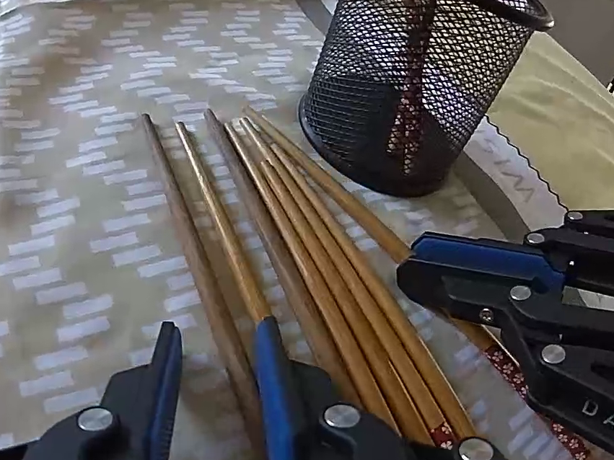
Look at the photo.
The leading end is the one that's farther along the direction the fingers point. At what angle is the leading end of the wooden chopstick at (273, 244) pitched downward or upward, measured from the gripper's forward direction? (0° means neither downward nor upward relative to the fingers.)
39 deg upward

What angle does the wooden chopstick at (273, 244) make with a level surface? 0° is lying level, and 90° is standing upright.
2 deg

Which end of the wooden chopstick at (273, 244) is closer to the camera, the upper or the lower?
the lower end

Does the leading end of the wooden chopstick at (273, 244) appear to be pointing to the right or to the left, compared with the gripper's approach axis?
to the left

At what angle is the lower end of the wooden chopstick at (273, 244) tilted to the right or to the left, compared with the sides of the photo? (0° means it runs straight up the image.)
26 deg to the right

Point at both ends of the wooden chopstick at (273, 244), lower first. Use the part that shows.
(336, 378) and (207, 110)

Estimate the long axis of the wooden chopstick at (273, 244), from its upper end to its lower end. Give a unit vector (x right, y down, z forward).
(0.42, 0.78, -0.46)

